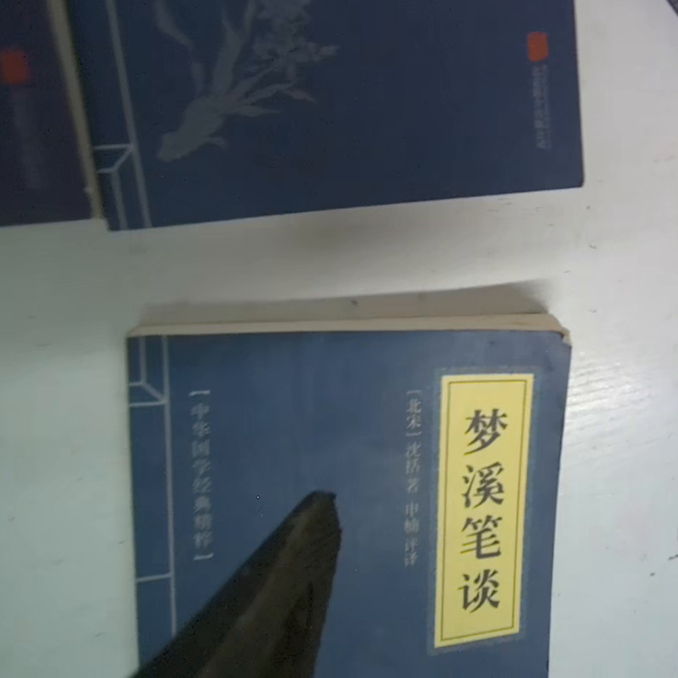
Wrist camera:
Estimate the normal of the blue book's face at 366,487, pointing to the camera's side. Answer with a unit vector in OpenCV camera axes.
(-0.10, 0.34, -0.93)
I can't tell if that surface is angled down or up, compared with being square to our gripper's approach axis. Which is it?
up
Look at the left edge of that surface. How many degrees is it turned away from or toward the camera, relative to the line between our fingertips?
toward by 13°
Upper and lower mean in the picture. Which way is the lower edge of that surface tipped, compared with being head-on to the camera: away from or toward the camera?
away
